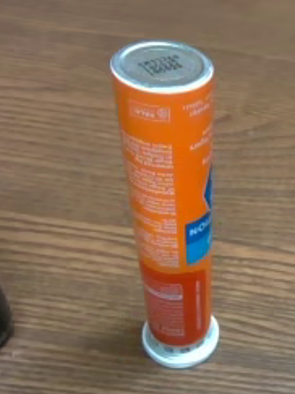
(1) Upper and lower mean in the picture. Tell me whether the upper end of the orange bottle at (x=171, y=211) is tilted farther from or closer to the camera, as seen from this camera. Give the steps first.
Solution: Ends: upper (x=157, y=40); lower (x=185, y=367)
Axis, lower to upper (right, down, forward): [-0.07, -0.74, -0.67]
Result: Closer.
